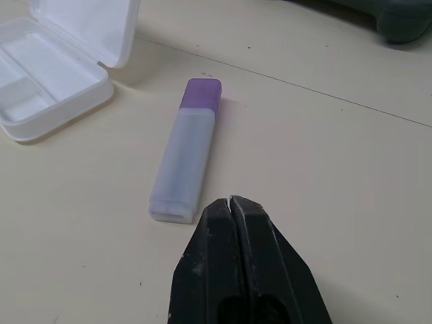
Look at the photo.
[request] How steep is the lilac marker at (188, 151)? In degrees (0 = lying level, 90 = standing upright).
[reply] 5 deg
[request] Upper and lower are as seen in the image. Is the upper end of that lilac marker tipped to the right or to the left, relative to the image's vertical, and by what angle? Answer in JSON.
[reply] {"direction": "right", "degrees": 15}
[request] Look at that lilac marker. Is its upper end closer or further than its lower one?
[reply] Further
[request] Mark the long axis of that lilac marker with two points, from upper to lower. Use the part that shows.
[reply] (208, 76) and (168, 223)
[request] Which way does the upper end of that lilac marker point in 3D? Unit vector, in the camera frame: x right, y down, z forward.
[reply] (0.16, -0.79, 0.59)
